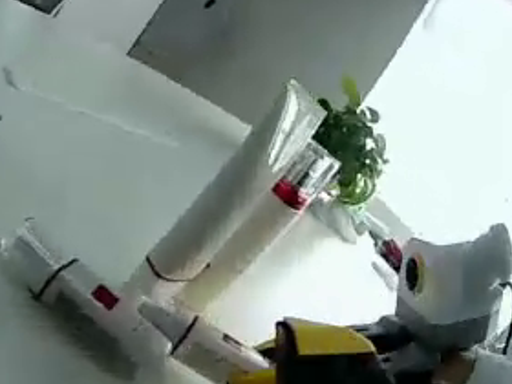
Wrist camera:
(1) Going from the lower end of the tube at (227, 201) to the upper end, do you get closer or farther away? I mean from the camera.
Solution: closer
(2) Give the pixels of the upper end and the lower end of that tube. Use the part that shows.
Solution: (312, 95) and (135, 301)
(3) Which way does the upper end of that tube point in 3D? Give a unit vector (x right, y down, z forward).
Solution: [0.64, -0.74, -0.18]
